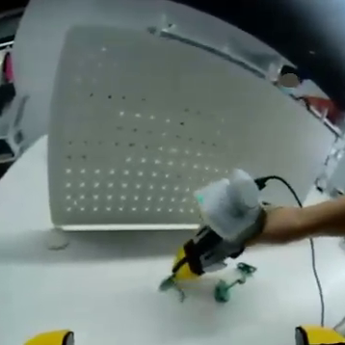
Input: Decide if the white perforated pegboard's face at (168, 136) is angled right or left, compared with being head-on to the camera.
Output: right
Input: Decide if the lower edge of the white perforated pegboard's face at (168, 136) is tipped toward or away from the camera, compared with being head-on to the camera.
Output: away from the camera
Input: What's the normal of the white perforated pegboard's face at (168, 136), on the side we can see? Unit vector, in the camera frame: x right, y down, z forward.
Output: (0.32, 0.41, -0.85)
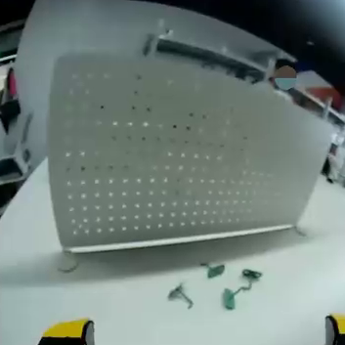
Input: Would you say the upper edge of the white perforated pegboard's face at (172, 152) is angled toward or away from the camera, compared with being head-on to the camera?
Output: toward the camera
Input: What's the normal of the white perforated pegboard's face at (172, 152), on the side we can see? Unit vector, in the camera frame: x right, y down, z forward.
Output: (0.31, 0.35, -0.88)
